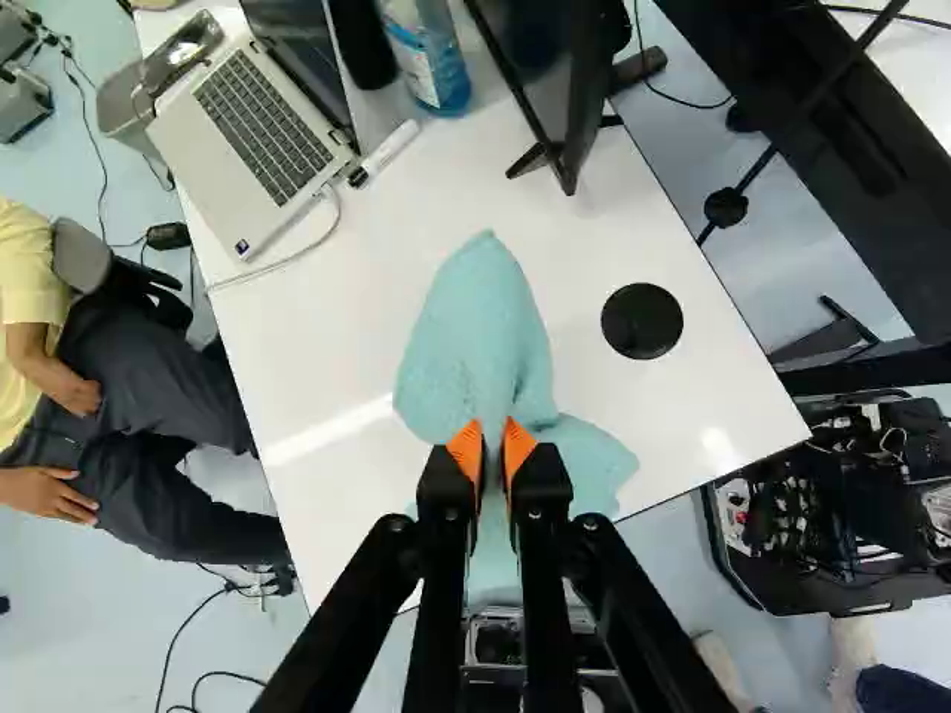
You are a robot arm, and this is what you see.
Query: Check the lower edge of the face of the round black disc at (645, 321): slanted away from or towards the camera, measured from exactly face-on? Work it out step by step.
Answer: Normal (right, down, forward): (-0.18, -0.16, -0.97)
Result: Towards the camera.
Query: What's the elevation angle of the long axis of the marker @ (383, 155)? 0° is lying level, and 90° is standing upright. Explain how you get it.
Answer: Ends: right (417, 123); left (351, 186)
Axis, left to right (right, down, forward): (0.74, -0.67, -0.05)
Up: (-0.17, -0.16, -0.97)
Result: 2 degrees.
